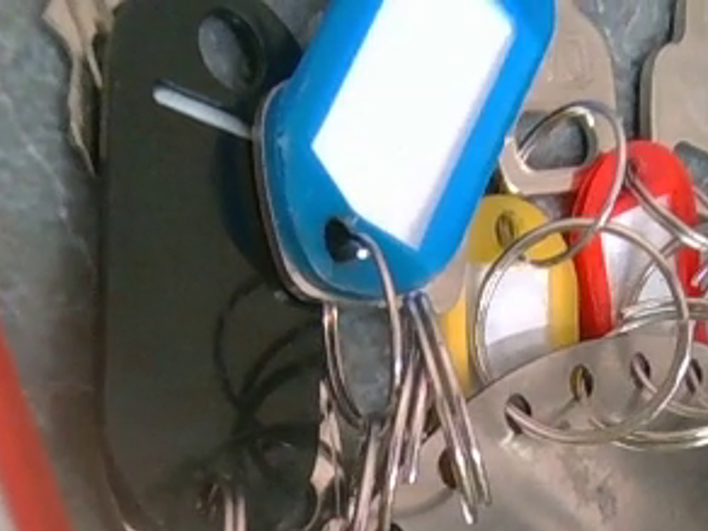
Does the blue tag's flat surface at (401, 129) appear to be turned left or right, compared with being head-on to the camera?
Right.
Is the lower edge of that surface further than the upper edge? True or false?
False.
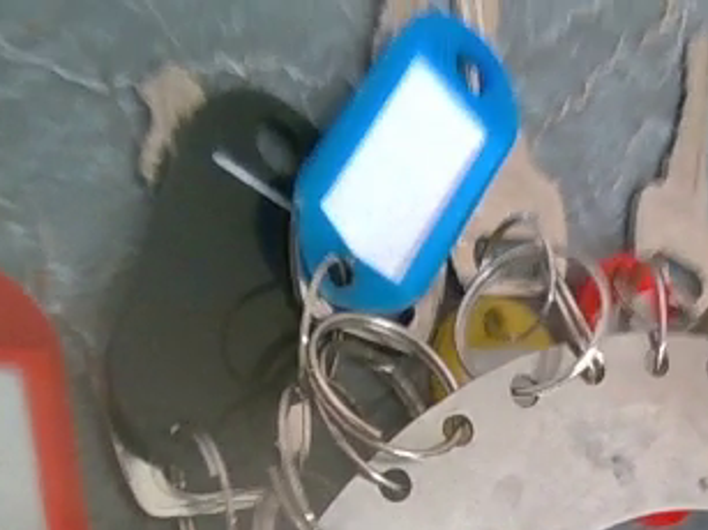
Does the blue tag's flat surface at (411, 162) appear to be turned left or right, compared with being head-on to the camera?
Right.
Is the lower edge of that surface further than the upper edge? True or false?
False.
